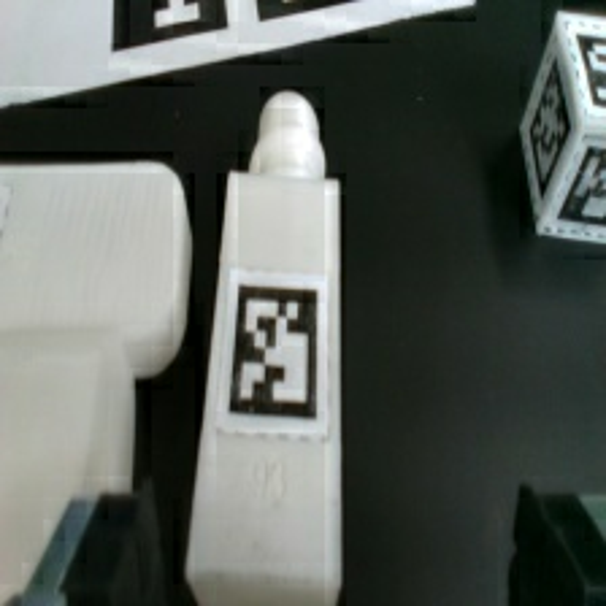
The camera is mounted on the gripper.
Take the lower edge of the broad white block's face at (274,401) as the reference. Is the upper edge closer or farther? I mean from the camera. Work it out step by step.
Normal (right, down, forward): (0.02, -0.56, -0.83)
Result: Farther.
